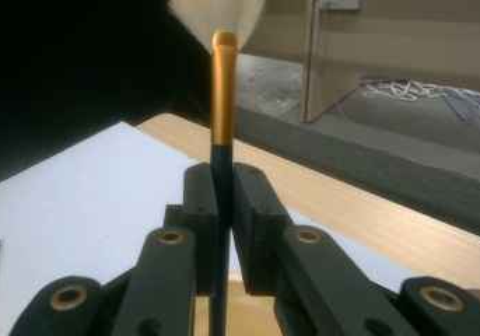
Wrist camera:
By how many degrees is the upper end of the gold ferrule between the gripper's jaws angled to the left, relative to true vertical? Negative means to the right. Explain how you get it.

Ends: upper <225, 31>; lower <221, 144>
Axis, lower to upper (right, down, forward): (0.05, -0.97, -0.24)
Up: (-0.05, -0.79, -0.61)
Result: -8

